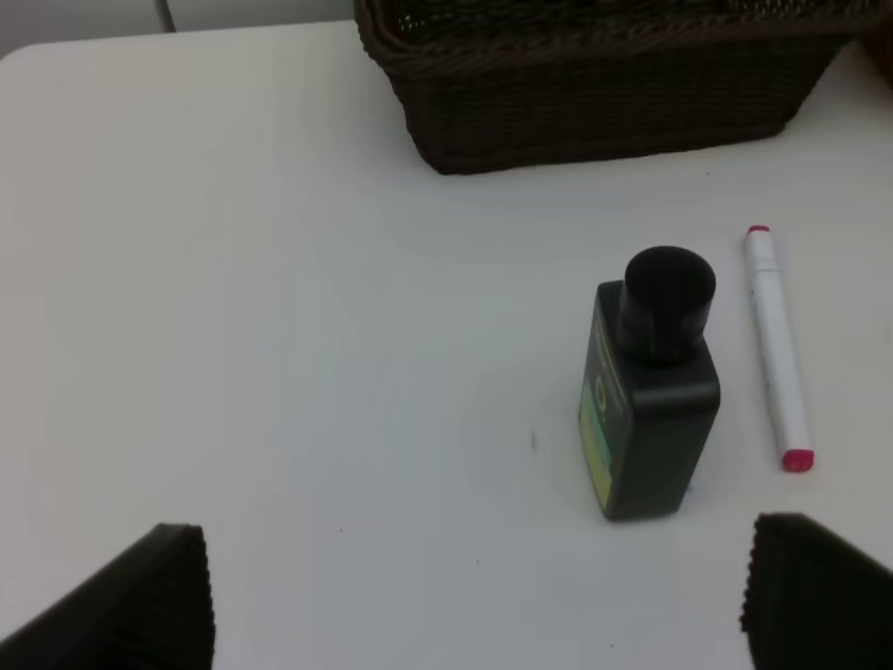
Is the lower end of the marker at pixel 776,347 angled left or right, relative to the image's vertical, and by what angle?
Right by 11 degrees.
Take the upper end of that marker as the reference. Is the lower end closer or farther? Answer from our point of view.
Closer.
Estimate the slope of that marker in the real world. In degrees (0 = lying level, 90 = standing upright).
2 degrees.
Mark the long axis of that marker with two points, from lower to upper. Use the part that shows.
800,471 and 754,226
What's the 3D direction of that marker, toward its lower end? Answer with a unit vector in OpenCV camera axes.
[-0.09, 0.79, -0.61]
